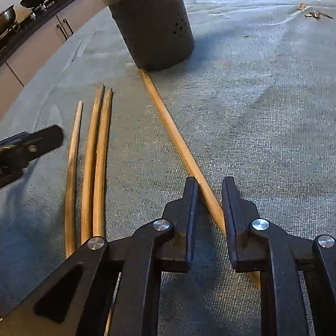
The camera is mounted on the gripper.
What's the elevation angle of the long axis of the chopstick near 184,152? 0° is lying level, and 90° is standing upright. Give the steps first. Ends: lower 230,233; upper 142,69
Axis, upper to lower (right, down, forward): [0.34, 0.75, -0.56]
Up: [-0.34, -0.45, -0.83]
Result: 1 degree.
